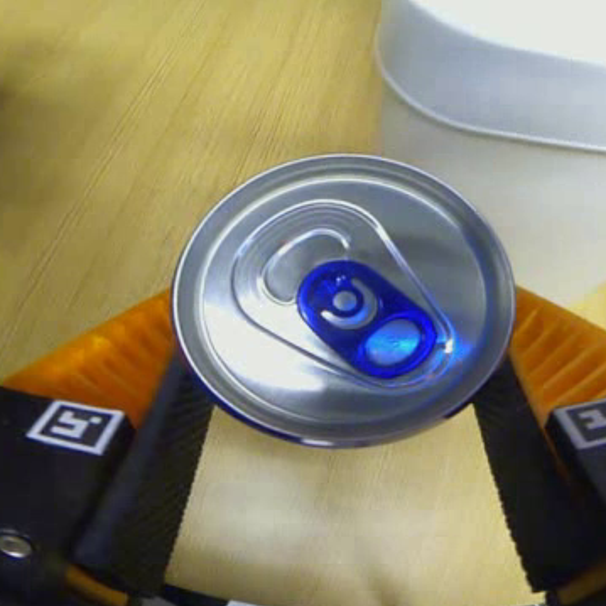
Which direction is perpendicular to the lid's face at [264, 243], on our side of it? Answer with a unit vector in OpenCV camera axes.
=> [-0.01, 0.01, -1.00]
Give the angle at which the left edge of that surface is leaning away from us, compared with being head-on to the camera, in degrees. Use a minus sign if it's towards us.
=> 4
